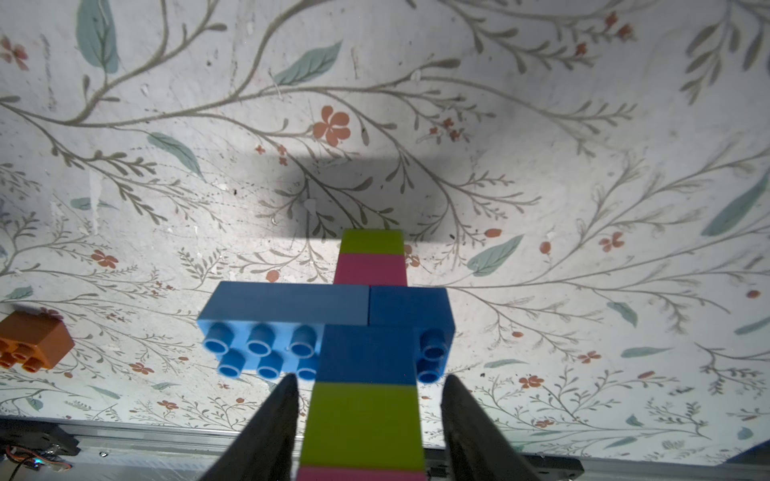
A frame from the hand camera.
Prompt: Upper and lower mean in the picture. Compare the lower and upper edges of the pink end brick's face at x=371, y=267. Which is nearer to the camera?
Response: Lower.

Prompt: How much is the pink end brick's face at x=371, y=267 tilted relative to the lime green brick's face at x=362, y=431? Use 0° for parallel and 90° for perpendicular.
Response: 4°.

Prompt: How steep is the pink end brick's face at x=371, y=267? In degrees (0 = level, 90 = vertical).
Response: 90°.

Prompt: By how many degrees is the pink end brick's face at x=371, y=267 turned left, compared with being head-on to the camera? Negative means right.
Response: -1

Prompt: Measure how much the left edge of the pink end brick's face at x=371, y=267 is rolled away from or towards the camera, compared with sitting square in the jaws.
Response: Towards by 1°.

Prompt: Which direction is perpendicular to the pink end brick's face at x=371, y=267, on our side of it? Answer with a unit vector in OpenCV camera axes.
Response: x=0.04, y=-0.80, z=-0.60

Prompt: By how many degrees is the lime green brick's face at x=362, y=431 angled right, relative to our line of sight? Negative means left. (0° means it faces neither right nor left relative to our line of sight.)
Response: 0

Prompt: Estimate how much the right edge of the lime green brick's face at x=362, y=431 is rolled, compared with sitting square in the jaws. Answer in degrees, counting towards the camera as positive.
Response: -2

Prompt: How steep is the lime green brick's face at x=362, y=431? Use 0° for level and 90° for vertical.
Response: 86°.

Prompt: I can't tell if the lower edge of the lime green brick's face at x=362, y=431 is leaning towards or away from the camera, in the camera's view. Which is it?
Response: Towards.

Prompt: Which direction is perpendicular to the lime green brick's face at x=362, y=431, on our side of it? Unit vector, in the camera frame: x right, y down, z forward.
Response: x=0.06, y=-0.75, z=-0.65

